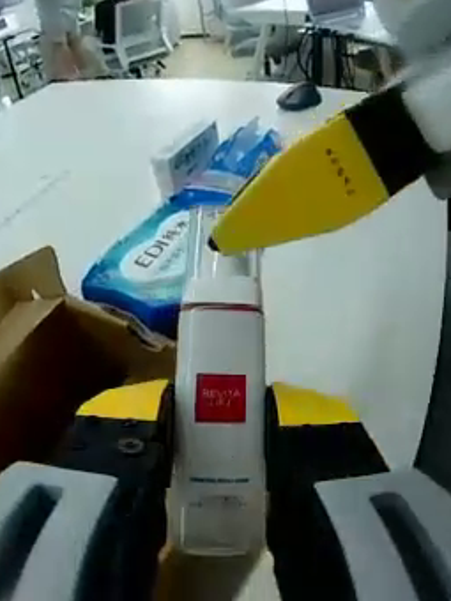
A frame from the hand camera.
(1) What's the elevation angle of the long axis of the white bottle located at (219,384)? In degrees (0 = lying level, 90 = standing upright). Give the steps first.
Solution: Ends: upper (221,209); lower (216,554)
Axis, lower to upper (right, down, forward): x=0.01, y=-0.97, z=0.22
Up: x=-0.11, y=-0.62, z=-0.78
Result: 25°
